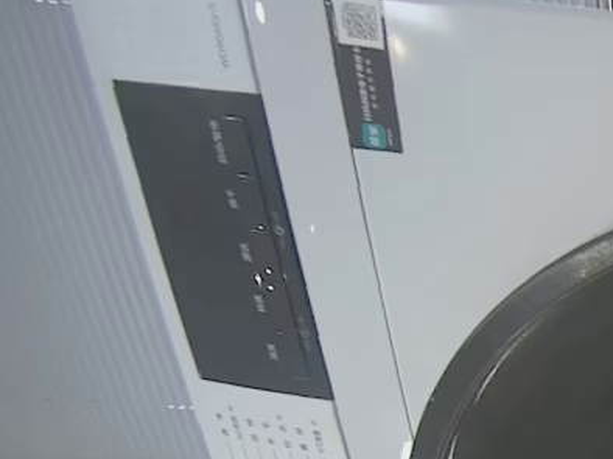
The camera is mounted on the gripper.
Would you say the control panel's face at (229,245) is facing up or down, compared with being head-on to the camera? Down.
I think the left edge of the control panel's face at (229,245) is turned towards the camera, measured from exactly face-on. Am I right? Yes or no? No.
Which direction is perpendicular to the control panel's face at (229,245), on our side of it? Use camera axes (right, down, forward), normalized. [-0.62, 0.19, -0.76]
